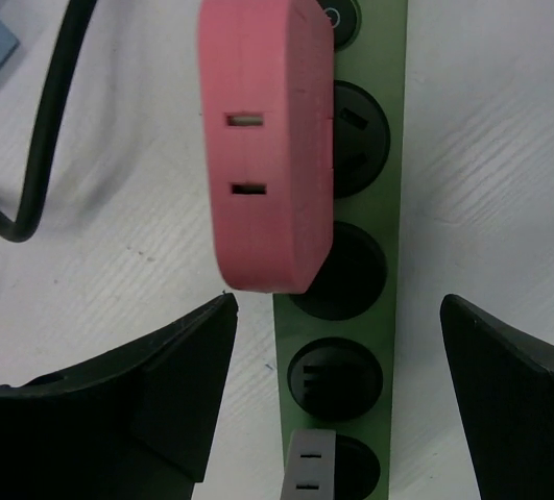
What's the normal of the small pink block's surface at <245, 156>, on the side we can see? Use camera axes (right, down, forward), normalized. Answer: (-0.17, 0.28, -0.95)
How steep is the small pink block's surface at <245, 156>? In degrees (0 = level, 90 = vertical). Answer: 3°.
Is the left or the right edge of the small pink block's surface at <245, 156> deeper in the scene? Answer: The left edge.
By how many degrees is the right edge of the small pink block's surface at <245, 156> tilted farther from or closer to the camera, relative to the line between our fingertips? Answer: Closer to the camera by 1°.
